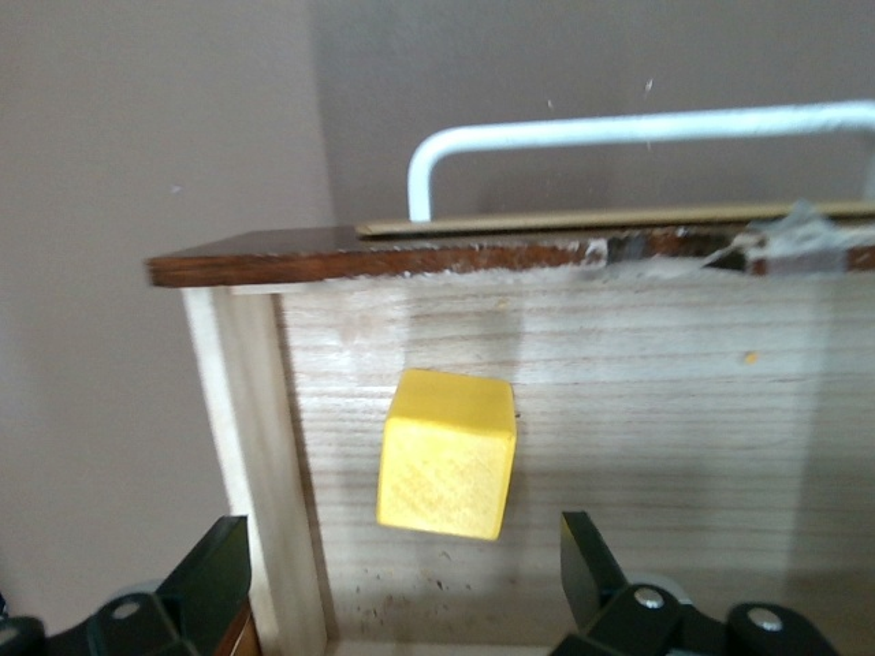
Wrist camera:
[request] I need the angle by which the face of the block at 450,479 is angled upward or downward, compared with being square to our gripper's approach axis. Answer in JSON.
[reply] {"direction": "down", "degrees": 13}
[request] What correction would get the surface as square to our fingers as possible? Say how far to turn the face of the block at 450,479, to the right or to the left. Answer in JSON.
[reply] {"turn": "right", "degrees": 5}
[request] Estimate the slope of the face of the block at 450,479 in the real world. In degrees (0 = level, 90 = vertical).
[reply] 1°
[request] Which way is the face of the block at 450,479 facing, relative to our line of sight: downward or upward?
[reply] down
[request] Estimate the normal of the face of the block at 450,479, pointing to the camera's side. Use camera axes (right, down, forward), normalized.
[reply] [-0.07, 0.33, -0.94]
